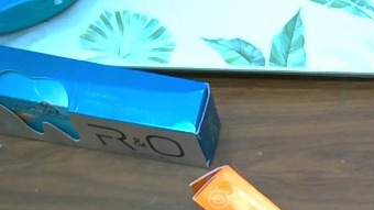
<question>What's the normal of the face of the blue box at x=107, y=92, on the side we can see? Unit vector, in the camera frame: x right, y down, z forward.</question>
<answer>[-0.22, -0.52, -0.83]</answer>
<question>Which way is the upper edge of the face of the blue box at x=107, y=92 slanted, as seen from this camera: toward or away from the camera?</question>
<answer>Away from the camera</answer>
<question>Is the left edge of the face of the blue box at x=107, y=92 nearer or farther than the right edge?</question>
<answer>Farther</answer>
